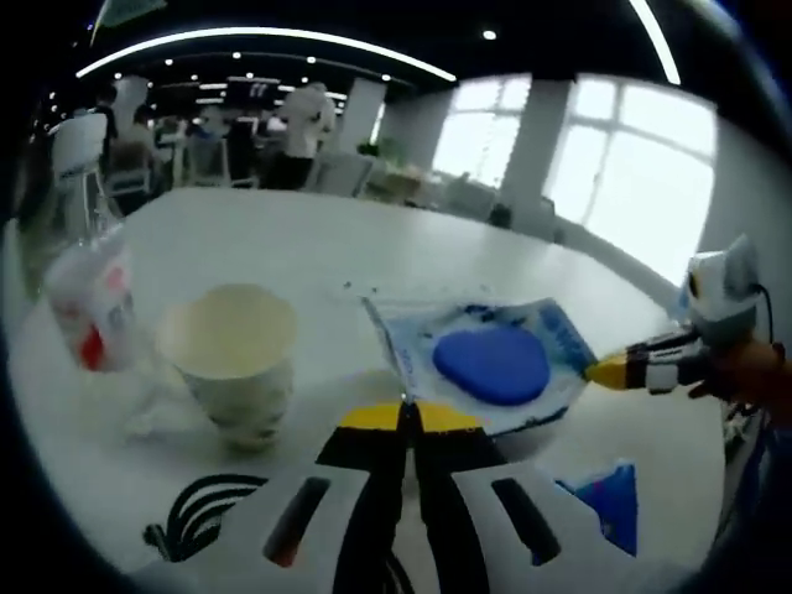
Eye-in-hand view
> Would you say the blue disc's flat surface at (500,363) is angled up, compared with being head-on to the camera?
yes
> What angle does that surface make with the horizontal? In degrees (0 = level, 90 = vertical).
5°
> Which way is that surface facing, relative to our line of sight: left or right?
right
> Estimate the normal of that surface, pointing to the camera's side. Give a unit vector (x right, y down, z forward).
(0.24, -0.79, -0.56)
